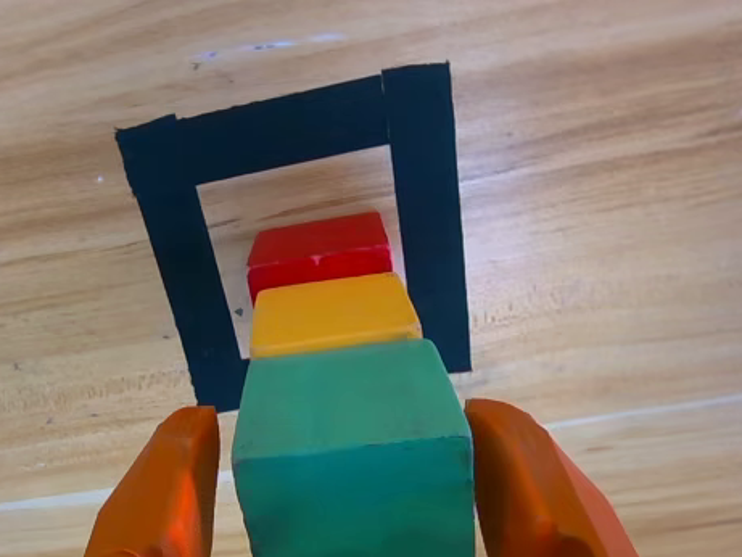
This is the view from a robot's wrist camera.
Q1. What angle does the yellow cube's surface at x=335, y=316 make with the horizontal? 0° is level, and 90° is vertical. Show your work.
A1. Normal (right, down, forward): (-0.08, -0.92, -0.39)
Up: (0.07, 0.31, -0.95)
Result: 85 deg

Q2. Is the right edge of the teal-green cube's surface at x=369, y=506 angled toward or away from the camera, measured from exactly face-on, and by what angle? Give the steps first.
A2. Normal (right, down, forward): (0.11, 0.27, -0.96)
Result: away by 7 deg

